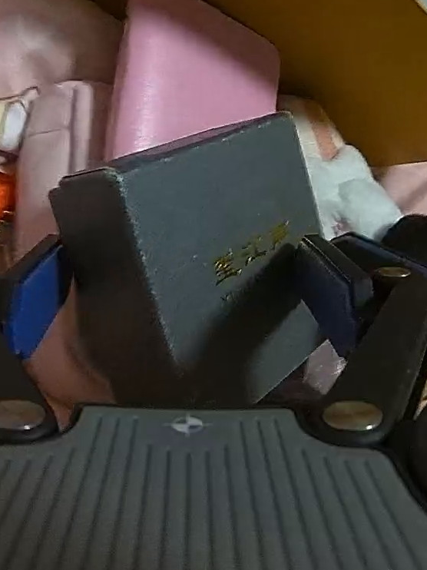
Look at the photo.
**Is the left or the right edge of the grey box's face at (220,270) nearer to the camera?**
left

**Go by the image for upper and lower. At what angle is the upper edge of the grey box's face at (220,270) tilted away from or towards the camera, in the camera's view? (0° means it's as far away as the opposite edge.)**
1 deg towards

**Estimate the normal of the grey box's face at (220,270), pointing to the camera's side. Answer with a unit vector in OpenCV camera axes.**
(0.68, 0.04, -0.73)

